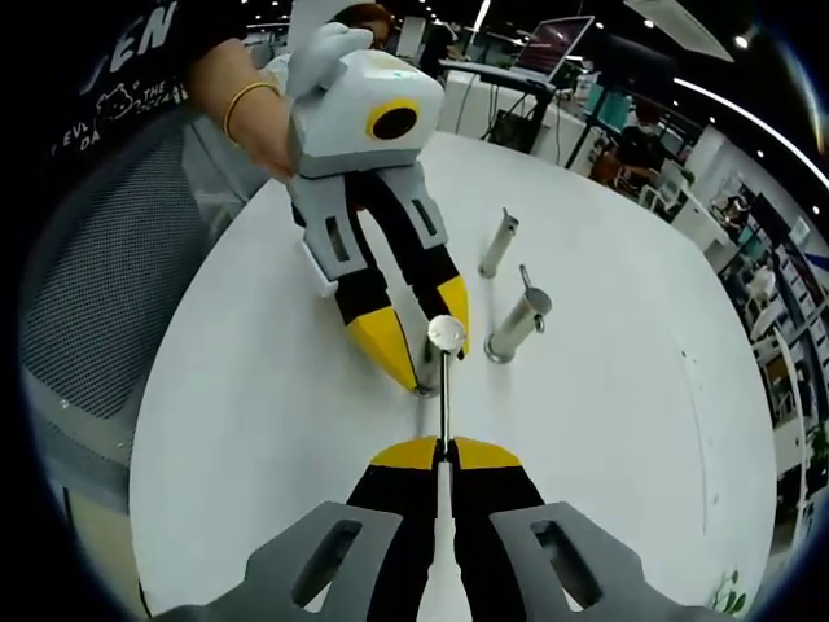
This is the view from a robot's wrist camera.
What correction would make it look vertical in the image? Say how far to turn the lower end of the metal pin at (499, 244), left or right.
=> turn it 27° right
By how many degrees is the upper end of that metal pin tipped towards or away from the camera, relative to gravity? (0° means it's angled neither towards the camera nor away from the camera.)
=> 1° away from the camera
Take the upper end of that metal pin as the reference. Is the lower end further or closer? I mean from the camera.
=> further
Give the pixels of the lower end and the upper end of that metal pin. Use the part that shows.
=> (483, 276) and (515, 213)
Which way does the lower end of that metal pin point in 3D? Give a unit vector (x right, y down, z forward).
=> [-0.16, 0.57, 0.81]
